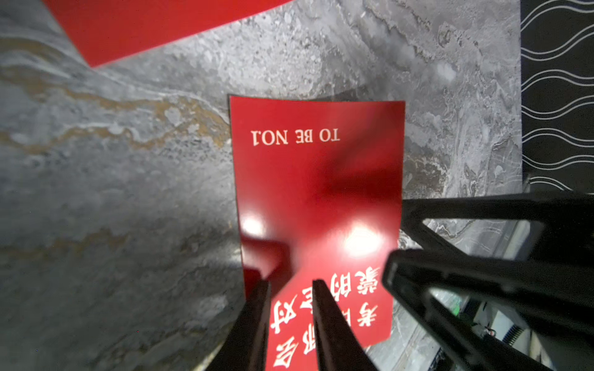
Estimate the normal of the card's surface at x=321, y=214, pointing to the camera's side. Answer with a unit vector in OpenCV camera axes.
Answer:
[0.39, 0.18, -0.90]
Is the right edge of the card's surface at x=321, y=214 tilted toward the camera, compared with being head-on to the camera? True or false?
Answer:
False.
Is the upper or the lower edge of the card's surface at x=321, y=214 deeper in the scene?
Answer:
The lower edge.
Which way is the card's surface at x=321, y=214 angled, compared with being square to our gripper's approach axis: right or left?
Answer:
Right.
